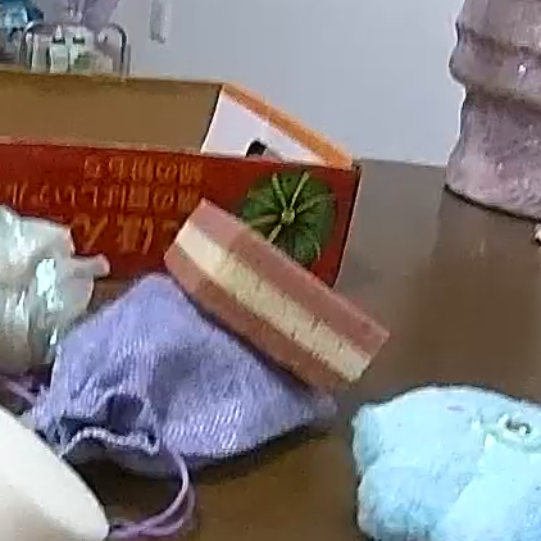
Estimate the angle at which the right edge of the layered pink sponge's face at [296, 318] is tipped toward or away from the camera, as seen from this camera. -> 15° away from the camera
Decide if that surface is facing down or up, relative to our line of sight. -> down
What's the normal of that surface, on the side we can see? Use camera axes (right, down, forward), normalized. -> x=0.23, y=0.13, z=-0.97
